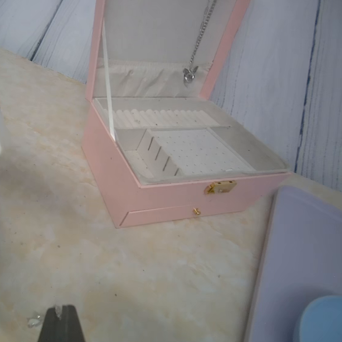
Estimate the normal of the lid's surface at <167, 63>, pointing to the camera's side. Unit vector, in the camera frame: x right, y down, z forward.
(0.62, 0.45, -0.64)

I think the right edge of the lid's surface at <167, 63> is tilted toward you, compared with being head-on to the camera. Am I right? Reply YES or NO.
NO

